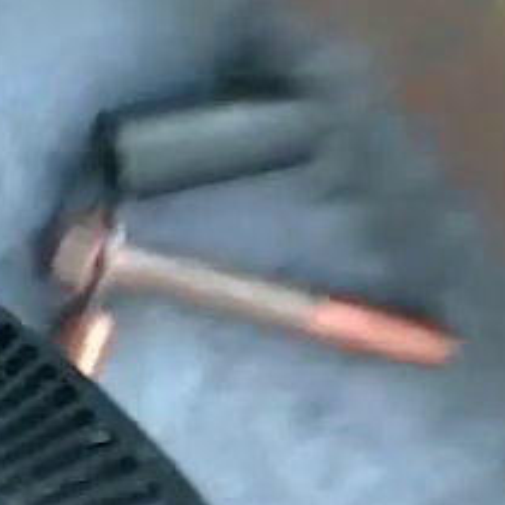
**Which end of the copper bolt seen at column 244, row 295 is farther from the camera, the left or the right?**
The right end

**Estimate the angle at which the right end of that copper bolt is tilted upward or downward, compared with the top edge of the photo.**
15° downward

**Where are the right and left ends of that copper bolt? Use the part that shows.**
column 455, row 354 and column 57, row 244

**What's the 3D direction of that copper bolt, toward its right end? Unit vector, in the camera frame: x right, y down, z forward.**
x=0.86, y=0.24, z=0.46

